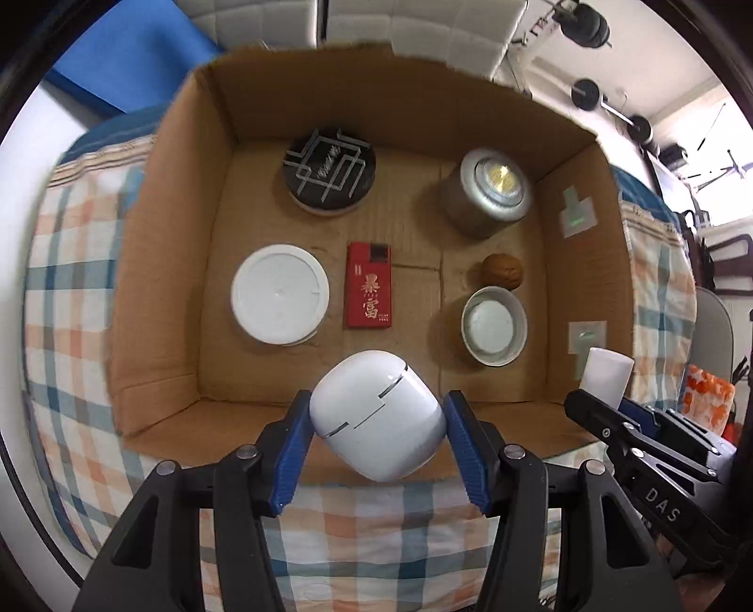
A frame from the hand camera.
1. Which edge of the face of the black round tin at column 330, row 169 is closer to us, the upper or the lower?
the lower edge
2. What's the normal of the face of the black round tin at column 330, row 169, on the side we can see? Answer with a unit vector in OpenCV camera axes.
(0.14, -0.08, -0.99)
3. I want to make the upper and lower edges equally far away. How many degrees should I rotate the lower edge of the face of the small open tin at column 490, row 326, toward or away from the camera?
turn it away from the camera by 4°
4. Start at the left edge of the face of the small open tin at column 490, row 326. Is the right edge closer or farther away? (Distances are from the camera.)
farther away
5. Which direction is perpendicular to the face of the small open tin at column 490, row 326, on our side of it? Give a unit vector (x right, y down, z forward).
(0.17, -0.12, -0.98)
